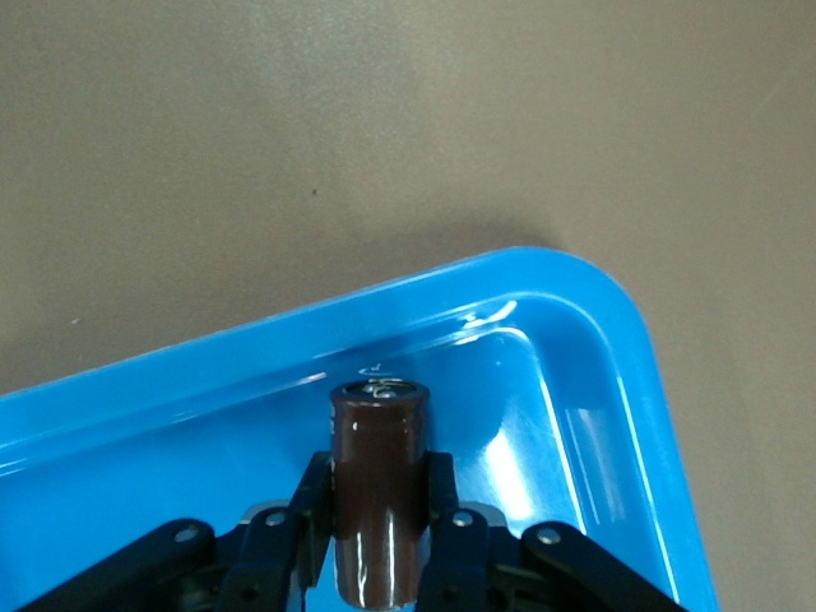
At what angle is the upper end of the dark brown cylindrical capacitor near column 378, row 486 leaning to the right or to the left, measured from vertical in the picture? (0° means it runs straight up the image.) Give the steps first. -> Ends: upper column 378, row 379; lower column 379, row 610
Result: 0 degrees
